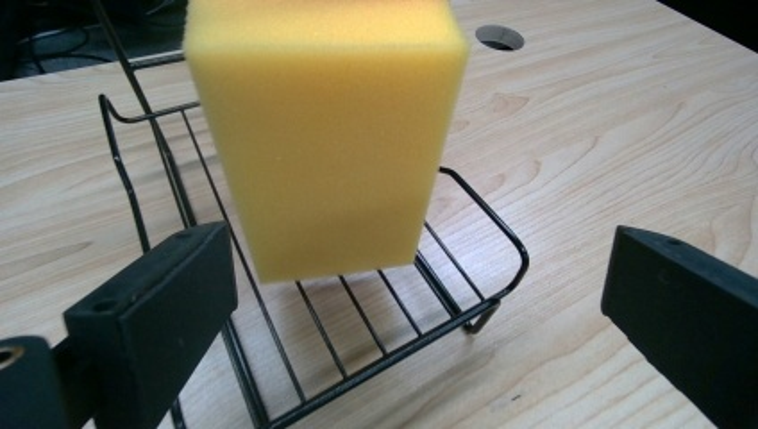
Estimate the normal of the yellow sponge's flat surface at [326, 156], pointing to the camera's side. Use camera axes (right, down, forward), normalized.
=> [0.12, 0.76, -0.64]
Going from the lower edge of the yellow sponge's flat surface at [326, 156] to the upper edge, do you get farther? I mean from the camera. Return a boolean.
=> False
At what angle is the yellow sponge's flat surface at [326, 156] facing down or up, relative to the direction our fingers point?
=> Down by 33 deg
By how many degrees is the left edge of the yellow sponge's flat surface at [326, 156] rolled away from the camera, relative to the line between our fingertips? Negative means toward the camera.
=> -7
